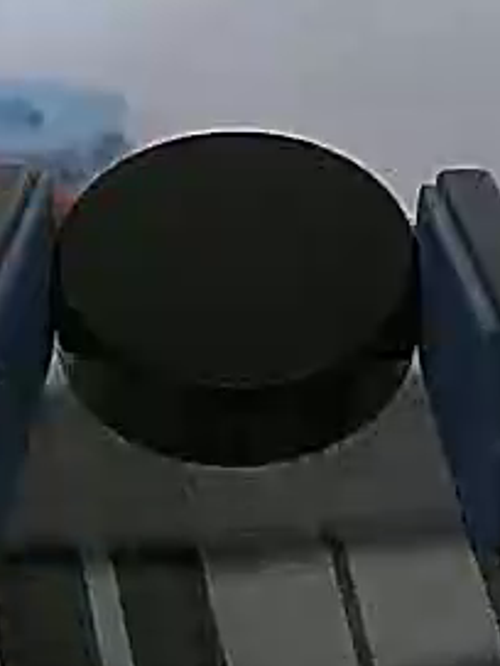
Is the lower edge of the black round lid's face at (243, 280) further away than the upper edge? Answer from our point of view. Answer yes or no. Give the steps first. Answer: Normal (right, down, forward): [-0.04, -0.64, -0.77]
Result: no
